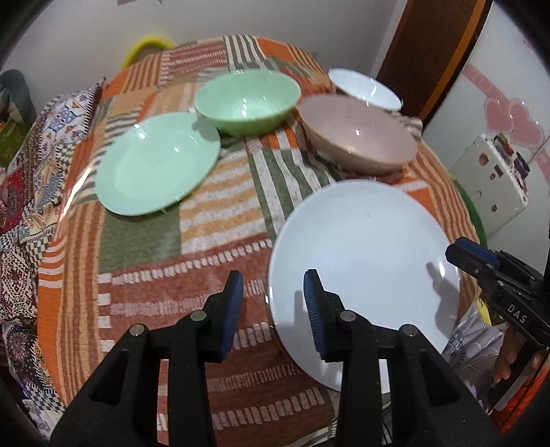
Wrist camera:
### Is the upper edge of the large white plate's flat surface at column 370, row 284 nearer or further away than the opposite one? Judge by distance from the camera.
further away

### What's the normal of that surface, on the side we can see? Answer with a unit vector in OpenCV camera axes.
[0.00, -0.50, -0.86]

